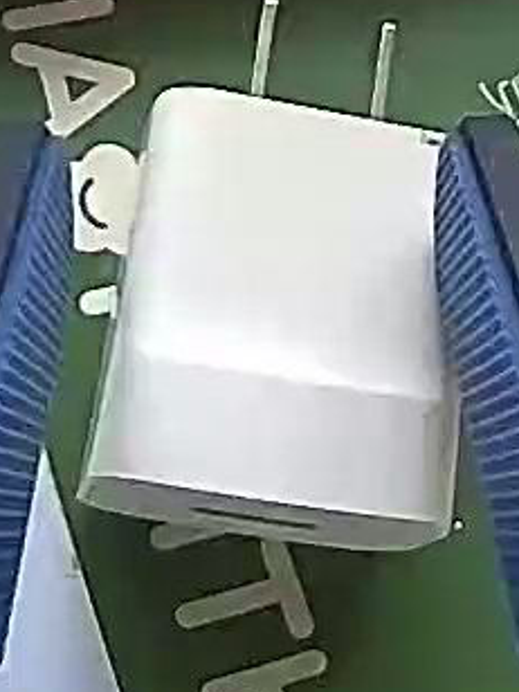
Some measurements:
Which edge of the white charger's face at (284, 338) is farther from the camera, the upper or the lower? Upper.
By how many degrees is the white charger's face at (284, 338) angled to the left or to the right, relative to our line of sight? 13° right.
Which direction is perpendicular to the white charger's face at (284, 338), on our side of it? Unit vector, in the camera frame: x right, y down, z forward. [0.20, -0.30, -0.93]
